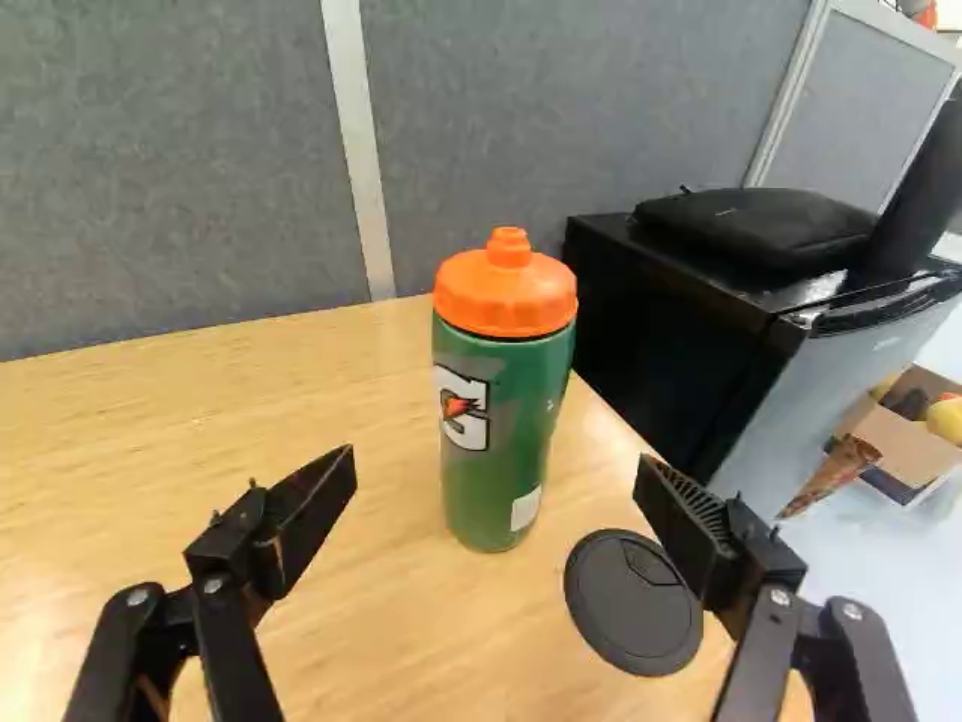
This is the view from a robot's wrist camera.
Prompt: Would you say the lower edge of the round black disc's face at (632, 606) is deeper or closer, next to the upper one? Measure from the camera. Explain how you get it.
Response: Normal (right, down, forward): (0.02, -0.82, -0.57)
Result: Closer

